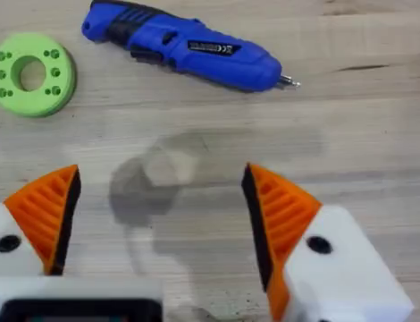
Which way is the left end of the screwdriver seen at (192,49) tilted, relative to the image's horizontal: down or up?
up
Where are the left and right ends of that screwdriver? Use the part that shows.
(84,14) and (300,83)
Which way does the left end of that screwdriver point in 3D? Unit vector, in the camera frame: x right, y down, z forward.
x=-0.94, y=-0.33, z=-0.08
